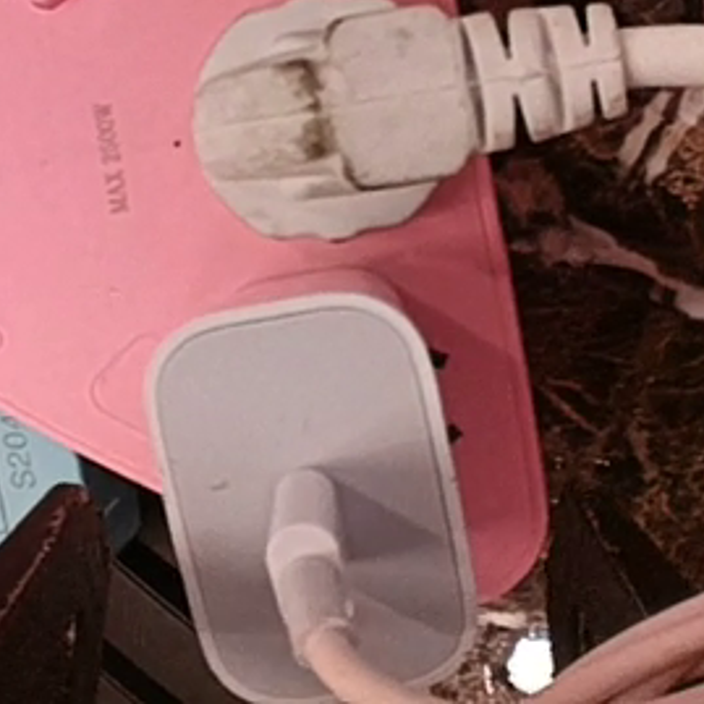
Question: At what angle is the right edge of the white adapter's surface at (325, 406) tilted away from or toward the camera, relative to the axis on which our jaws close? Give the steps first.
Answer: Normal (right, down, forward): x=-0.03, y=0.11, z=-0.99
Line between the fingertips: x=1.00, y=-0.01, z=0.02
Result: 3 degrees toward

